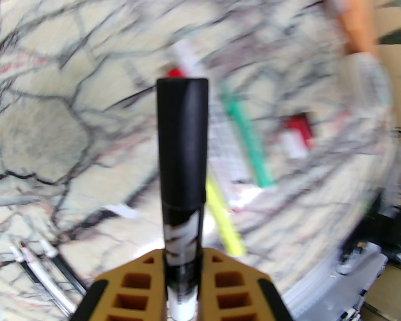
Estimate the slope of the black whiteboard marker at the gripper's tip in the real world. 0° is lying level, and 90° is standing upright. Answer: 14°.
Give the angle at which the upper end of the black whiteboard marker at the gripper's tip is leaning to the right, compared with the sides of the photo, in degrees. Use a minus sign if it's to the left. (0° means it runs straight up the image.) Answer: 0
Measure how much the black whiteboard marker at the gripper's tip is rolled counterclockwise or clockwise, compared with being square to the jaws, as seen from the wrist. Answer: Counterclockwise by 1°.
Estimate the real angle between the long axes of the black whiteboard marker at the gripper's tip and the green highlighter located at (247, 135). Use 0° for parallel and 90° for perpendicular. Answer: 28°.
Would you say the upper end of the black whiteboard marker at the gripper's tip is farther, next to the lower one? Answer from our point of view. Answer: No.
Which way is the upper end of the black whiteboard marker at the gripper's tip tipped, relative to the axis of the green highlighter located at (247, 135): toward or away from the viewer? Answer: Toward the viewer.
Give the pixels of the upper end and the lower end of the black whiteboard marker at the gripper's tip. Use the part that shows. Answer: (183, 78) and (183, 320)
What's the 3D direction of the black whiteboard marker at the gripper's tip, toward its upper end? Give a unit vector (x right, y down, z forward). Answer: x=0.03, y=-0.93, z=-0.36
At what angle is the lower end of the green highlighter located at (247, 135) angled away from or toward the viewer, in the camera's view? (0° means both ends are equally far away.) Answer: Away from the viewer by 13°.
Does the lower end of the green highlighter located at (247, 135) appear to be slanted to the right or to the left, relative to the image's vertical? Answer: To the right.
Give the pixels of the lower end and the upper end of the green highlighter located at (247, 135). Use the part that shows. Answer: (268, 188) and (222, 83)
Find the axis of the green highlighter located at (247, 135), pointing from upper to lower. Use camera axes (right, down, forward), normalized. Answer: x=0.44, y=0.87, z=0.22
